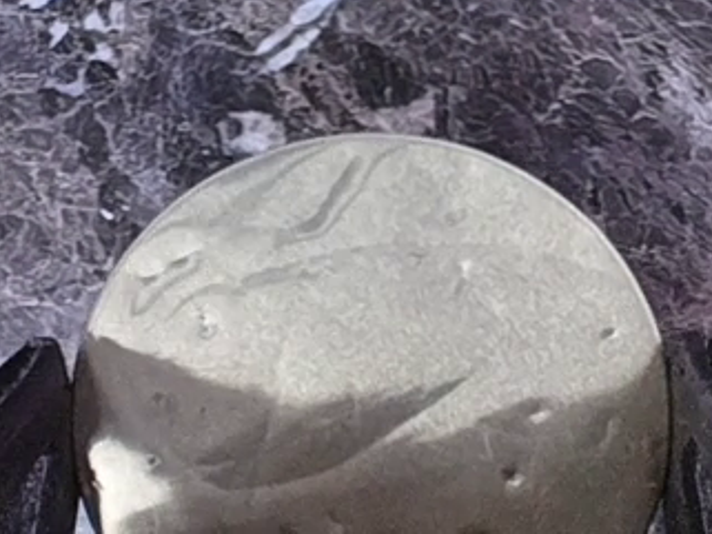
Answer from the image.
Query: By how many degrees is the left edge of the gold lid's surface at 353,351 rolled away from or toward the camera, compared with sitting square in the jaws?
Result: 1° away.
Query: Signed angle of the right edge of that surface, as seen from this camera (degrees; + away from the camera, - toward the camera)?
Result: -2
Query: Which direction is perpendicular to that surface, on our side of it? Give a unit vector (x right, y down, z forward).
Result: [-0.03, -0.16, -0.99]
